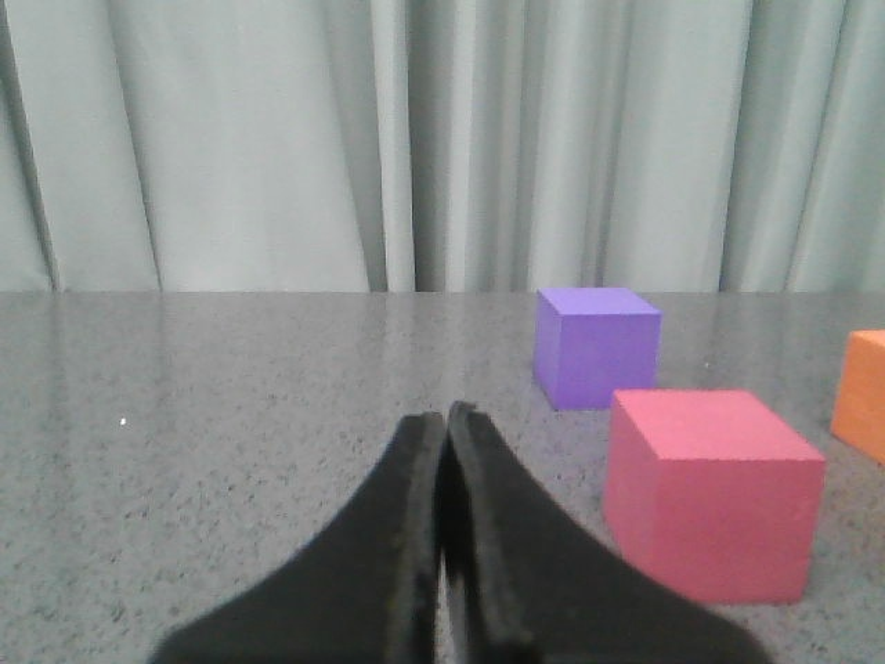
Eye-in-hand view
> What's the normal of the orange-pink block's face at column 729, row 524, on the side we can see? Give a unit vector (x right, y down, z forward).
(0.00, 0.32, -0.95)
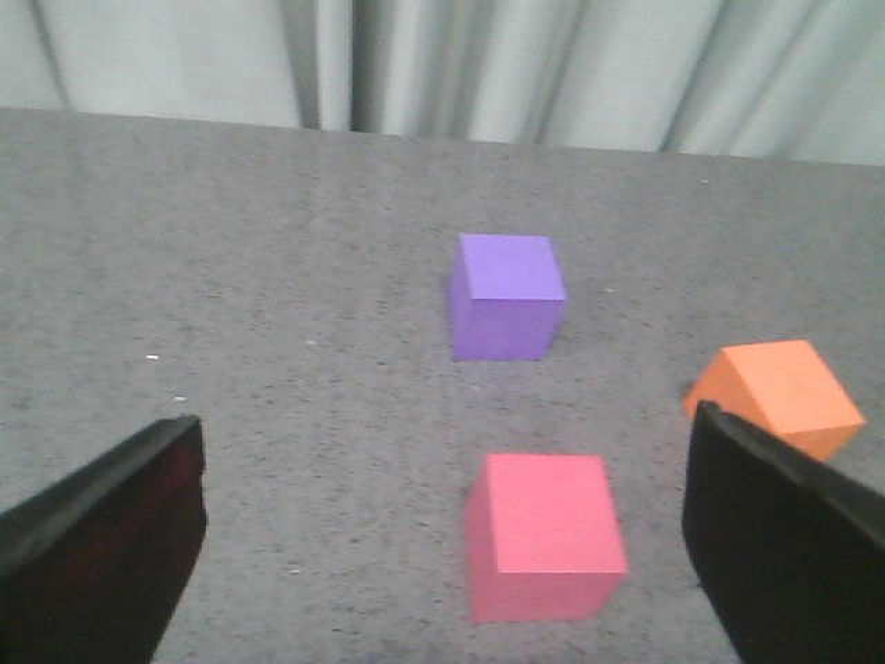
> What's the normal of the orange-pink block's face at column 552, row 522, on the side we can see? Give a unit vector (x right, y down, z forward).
(0.11, -0.66, -0.74)
